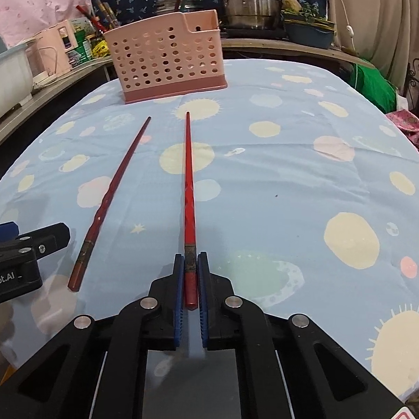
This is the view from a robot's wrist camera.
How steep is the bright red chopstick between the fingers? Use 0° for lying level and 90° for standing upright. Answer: 1°
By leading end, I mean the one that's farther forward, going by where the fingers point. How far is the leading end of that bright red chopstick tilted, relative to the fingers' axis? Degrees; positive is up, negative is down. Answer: 33
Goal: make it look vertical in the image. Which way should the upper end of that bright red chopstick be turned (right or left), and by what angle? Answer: turn it 1° right
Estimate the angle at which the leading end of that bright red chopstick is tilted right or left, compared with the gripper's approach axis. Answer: 2° left
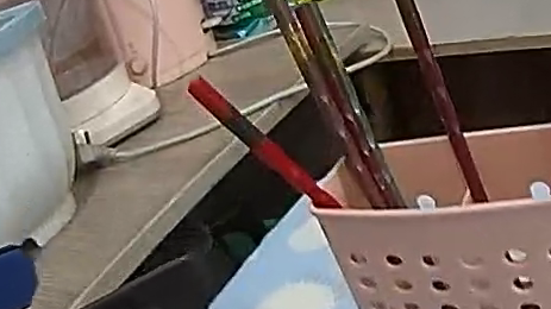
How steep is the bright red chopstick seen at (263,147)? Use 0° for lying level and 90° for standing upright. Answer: 65°
